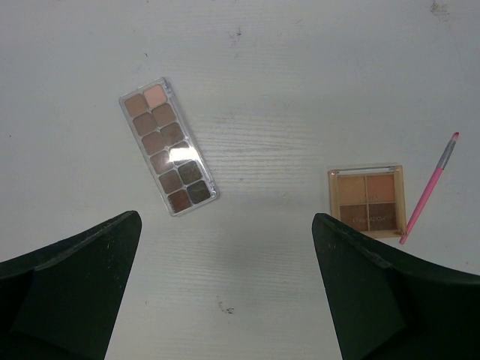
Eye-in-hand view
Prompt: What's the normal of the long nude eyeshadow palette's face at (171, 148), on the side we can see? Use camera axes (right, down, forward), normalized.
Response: x=-0.06, y=-0.02, z=-1.00

